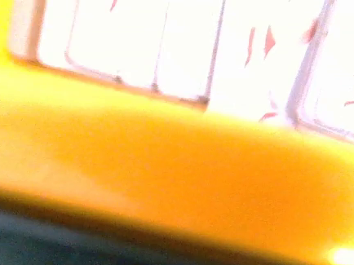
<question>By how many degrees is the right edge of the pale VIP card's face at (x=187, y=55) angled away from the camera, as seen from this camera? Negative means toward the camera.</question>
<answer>-2</answer>
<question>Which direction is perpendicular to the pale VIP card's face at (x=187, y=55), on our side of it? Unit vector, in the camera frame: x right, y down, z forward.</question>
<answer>x=-0.06, y=-0.07, z=-1.00</answer>
